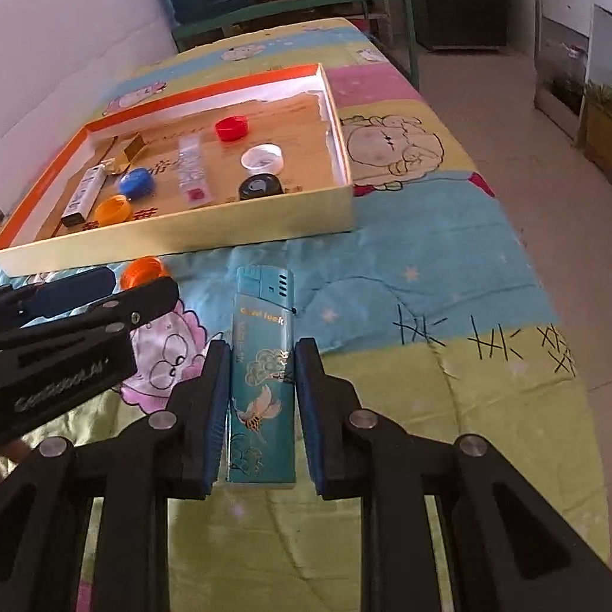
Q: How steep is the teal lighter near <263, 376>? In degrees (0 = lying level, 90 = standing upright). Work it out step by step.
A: Ends: upper <266, 265>; lower <260, 484>
Axis, lower to upper (right, down, forward): x=-0.03, y=-0.90, z=0.43
Up: x=-0.14, y=-0.56, z=-0.81
Result: 10°
